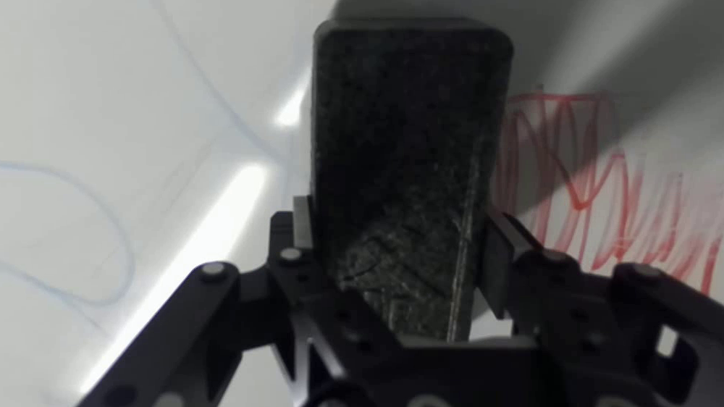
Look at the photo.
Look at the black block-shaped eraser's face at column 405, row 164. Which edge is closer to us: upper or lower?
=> Upper
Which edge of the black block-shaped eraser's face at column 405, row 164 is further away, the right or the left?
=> Right
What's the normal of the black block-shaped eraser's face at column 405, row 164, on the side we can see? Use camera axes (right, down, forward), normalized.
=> (0.08, 0.40, -0.91)
